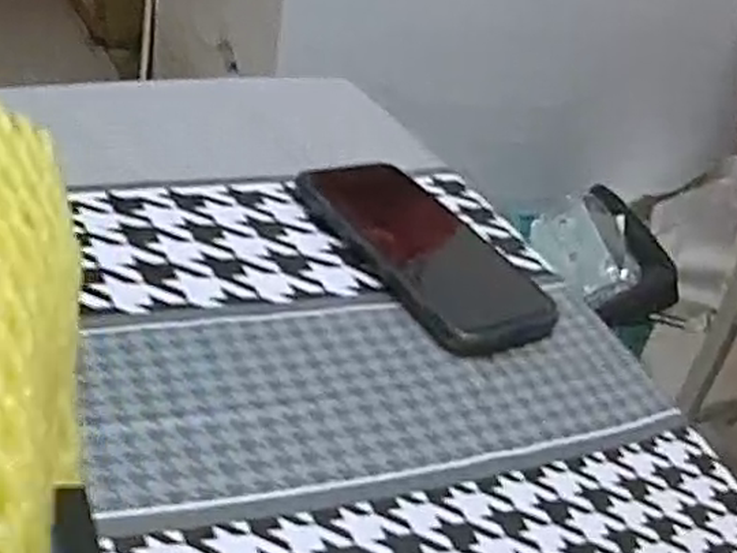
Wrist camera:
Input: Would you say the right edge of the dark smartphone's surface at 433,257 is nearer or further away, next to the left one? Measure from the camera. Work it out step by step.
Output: Normal (right, down, forward): x=0.21, y=-0.82, z=-0.53
Result: Further away
